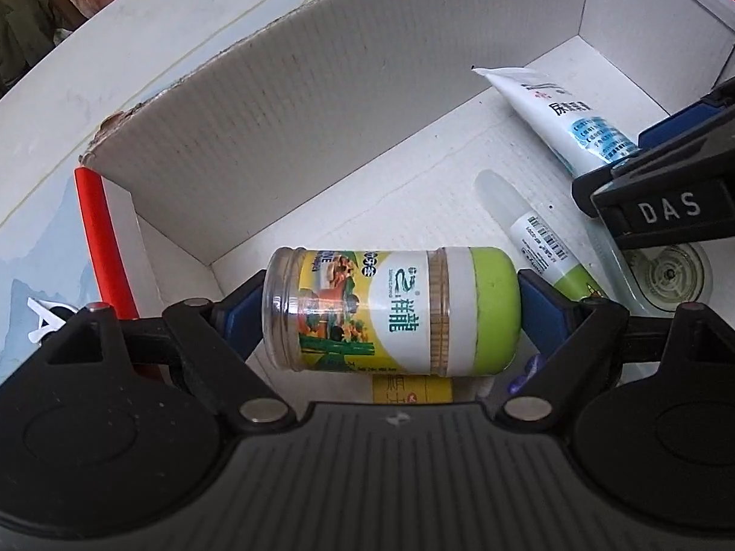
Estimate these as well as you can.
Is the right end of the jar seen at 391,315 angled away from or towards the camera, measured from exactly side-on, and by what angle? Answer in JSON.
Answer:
{"direction": "towards", "degrees": 1}
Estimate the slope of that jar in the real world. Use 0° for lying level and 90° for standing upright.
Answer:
7°.
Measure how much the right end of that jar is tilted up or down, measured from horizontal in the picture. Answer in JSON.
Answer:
{"direction": "none", "degrees": 0}
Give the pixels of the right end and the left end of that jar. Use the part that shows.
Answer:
520,312 and 261,309
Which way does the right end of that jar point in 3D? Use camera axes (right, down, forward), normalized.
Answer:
x=1.00, y=0.01, z=-0.06
